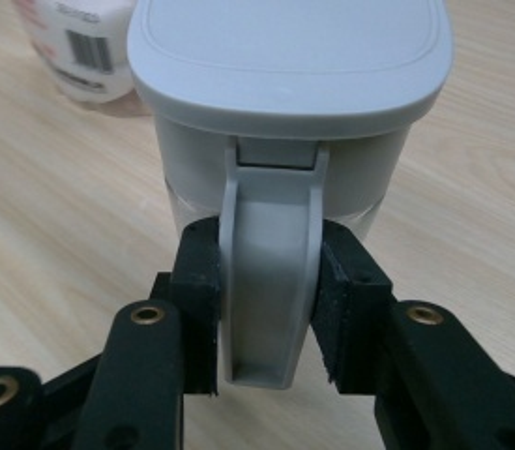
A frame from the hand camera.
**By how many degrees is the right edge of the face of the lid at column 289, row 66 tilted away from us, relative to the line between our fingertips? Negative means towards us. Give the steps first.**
Normal (right, down, forward): (0.05, -0.42, -0.91)
Line between the fingertips: (1.00, 0.01, 0.08)
Result: -1

